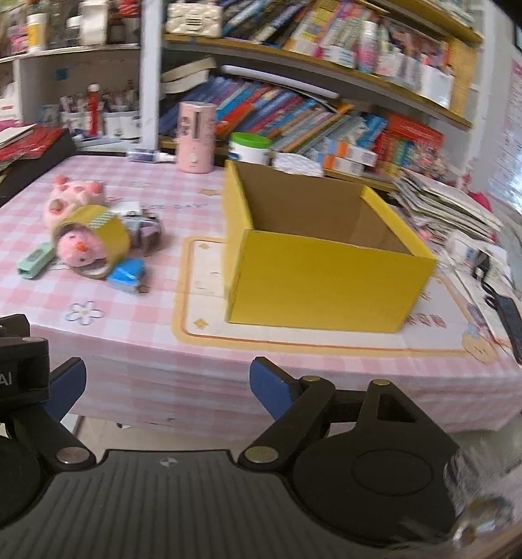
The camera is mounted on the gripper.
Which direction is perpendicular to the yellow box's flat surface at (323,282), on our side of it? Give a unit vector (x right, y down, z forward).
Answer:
(0.14, 0.62, -0.77)
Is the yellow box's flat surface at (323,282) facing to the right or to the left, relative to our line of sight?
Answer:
Right
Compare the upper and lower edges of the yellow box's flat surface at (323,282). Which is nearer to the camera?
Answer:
Upper
